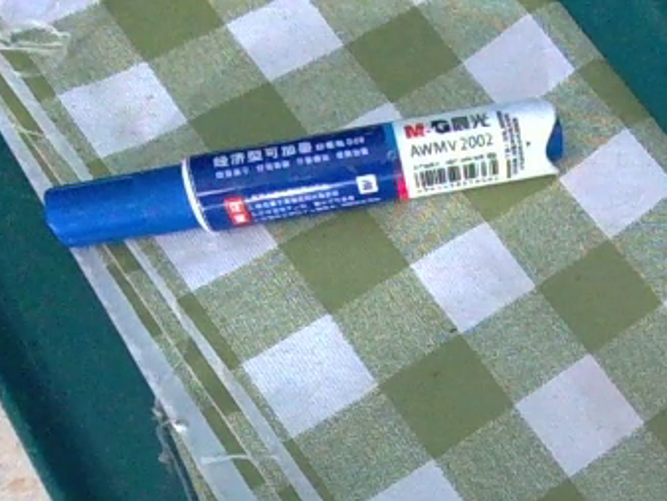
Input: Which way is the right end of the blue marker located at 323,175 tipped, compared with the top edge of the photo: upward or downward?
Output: upward
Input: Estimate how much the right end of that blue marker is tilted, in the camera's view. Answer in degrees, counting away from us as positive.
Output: -5
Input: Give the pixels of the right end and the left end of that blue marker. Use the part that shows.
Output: 562,134 and 49,222
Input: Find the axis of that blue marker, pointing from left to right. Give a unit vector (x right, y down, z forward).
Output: [0.97, -0.22, -0.08]
